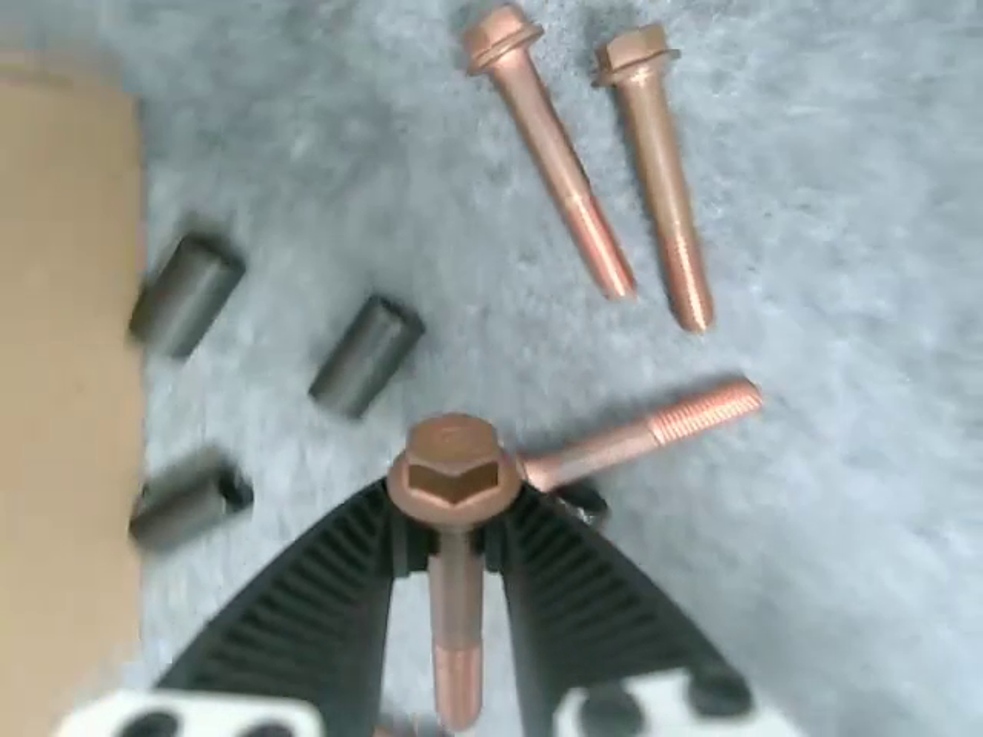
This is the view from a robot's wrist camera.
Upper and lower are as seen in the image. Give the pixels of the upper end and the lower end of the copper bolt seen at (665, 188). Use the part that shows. (629, 32) and (698, 332)
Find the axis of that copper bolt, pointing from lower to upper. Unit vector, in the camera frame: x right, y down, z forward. (-0.31, -0.89, -0.33)
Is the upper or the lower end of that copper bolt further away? lower
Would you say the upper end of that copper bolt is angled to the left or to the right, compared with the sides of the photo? left
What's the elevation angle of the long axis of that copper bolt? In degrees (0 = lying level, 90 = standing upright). 5°
